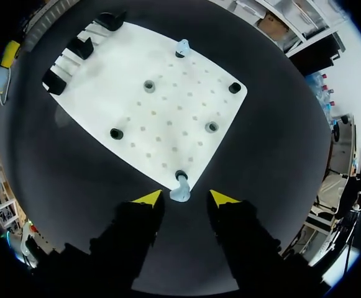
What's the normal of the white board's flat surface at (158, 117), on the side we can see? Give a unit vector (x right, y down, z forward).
(0.12, 0.05, -0.99)
